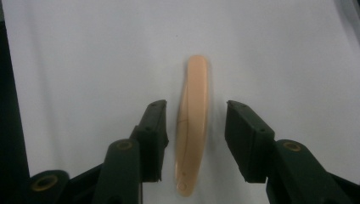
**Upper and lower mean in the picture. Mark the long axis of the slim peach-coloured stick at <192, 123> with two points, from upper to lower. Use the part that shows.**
<199, 55> and <184, 196>

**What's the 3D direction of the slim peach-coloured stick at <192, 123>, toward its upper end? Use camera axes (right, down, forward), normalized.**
(0.11, -0.99, 0.07)

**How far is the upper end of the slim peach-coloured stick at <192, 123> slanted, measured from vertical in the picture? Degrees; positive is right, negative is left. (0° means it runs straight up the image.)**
6

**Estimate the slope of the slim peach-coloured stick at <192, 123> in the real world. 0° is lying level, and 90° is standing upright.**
0 degrees

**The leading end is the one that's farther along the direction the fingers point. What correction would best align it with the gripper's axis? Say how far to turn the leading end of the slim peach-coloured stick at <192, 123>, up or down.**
turn it 68 degrees down

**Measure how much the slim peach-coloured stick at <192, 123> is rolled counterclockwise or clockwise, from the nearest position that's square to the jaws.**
7 degrees clockwise

